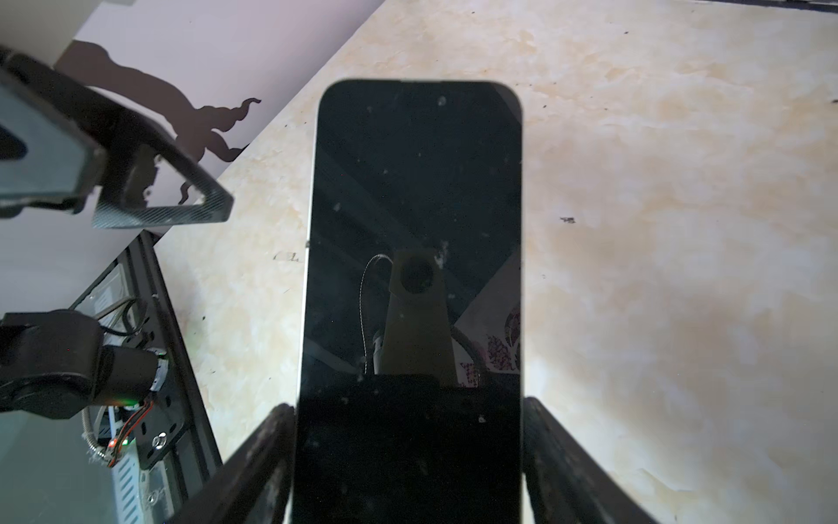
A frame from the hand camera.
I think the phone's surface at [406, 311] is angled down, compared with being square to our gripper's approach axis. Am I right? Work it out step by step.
Normal (right, down, forward): (-0.03, -0.10, -1.00)
Fingers: (-0.05, -0.49, 0.87)
Result: No
